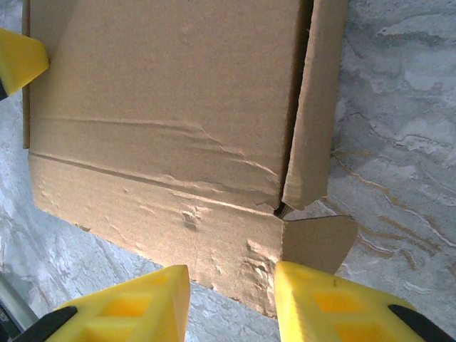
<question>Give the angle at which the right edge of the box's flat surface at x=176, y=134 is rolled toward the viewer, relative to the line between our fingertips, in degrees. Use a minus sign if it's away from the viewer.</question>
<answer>33</answer>
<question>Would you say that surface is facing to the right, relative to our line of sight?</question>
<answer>no</answer>
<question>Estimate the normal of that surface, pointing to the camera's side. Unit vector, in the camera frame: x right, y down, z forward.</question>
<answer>[-0.56, 0.05, -0.83]</answer>
